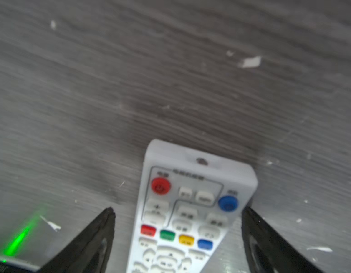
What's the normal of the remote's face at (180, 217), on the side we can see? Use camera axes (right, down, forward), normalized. x=-0.10, y=0.50, z=-0.86
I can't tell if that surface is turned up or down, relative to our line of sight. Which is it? Down
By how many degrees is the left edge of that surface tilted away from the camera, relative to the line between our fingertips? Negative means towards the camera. 6
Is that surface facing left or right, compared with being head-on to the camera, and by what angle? Left by 8°
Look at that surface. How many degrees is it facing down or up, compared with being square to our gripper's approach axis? Down by 1°
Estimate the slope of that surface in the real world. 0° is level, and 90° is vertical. 4°
